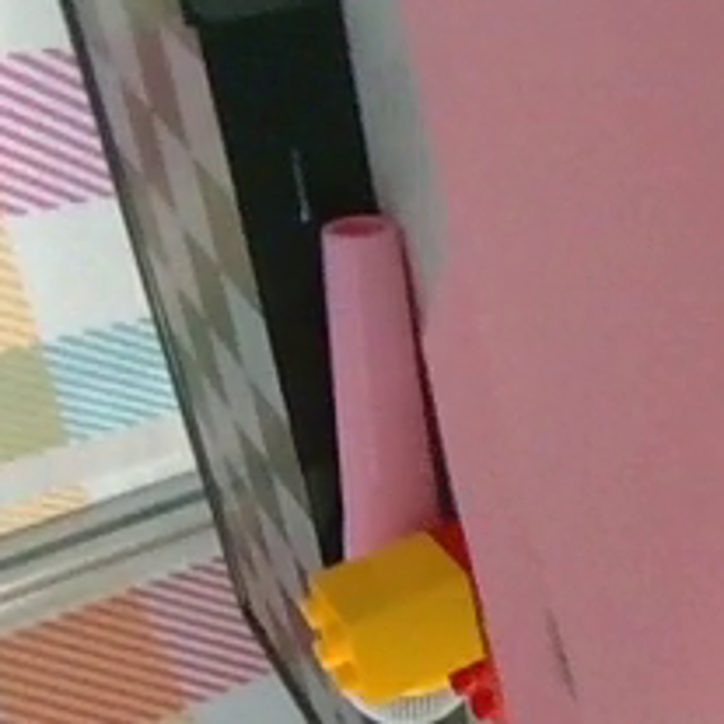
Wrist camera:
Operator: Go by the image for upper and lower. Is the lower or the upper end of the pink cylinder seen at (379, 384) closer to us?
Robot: Upper
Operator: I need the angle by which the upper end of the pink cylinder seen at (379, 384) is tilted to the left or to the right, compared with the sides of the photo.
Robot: Left by 6 degrees
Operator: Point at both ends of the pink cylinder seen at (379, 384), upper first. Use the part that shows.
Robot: (362, 215) and (397, 549)
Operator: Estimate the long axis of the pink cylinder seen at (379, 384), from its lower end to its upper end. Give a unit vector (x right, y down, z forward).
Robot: [-0.09, -0.92, -0.39]
